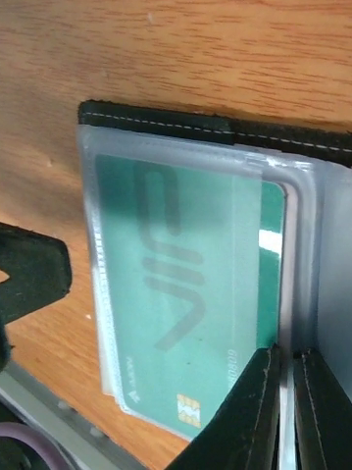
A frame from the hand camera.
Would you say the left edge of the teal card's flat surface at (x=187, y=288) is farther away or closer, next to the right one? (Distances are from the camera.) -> farther away
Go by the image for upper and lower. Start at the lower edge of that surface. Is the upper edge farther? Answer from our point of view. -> no
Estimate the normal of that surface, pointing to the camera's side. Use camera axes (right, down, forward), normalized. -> (-0.64, 0.30, -0.71)
